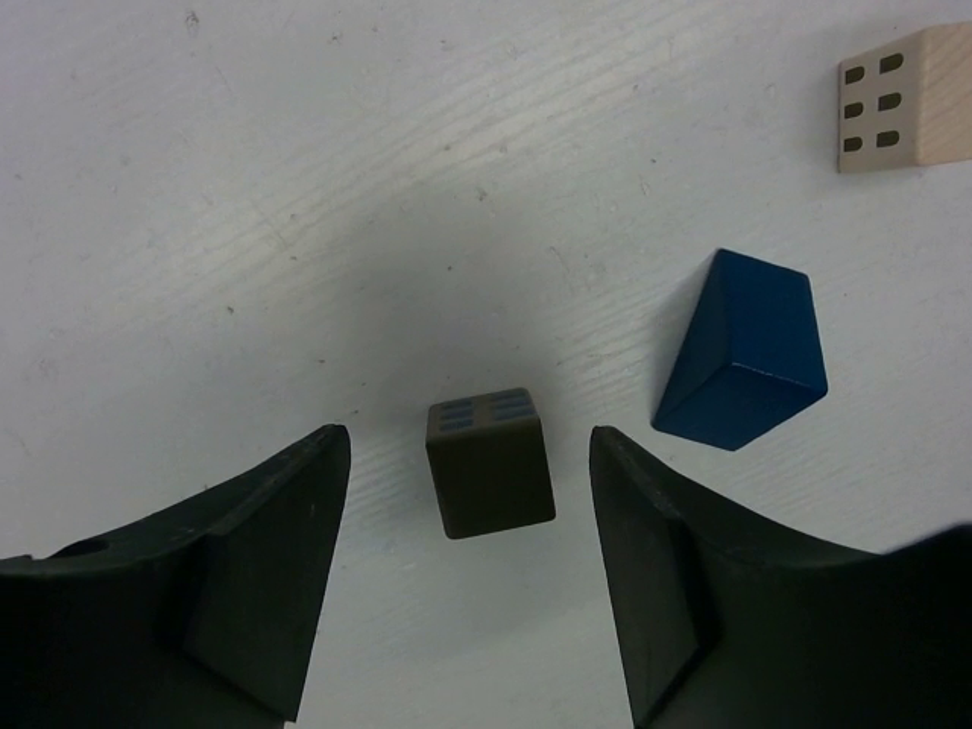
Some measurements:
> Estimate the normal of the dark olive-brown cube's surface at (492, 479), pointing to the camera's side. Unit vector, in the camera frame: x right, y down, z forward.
[0.03, 0.28, -0.96]
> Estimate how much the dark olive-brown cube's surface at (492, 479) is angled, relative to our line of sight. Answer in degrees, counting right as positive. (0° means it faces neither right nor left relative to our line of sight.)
3
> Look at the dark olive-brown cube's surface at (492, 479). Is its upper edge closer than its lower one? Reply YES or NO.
YES
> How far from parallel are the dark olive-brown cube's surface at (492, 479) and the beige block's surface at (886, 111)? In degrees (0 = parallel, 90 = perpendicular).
87°
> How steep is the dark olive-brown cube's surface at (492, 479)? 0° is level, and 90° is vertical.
3°
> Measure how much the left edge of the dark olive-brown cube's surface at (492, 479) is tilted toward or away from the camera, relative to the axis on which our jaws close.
Toward by 2°
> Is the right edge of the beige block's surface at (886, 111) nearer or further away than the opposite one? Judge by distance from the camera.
Nearer
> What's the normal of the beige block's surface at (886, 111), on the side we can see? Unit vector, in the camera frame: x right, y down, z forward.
[-0.99, 0.16, -0.04]
